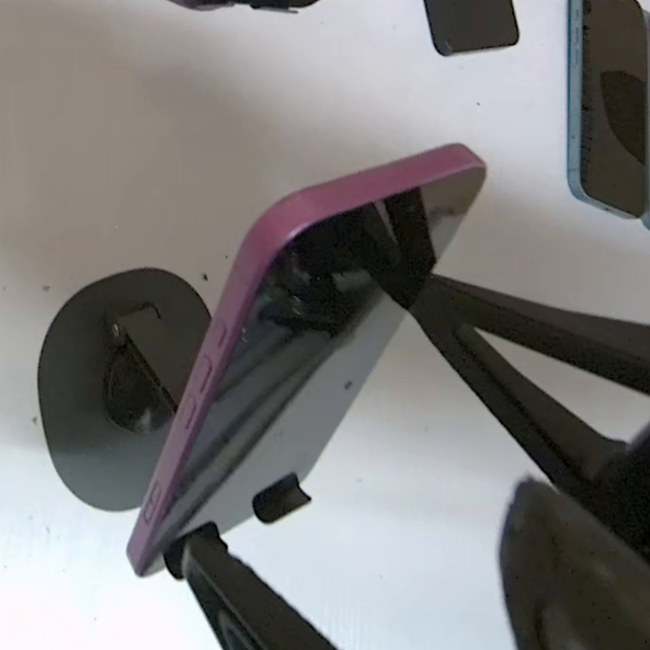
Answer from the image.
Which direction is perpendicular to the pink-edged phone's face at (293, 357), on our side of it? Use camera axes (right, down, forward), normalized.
[0.61, 0.72, -0.34]
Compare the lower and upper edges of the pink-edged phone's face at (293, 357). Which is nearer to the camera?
the upper edge
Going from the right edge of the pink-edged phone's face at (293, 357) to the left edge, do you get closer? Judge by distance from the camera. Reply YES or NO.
YES
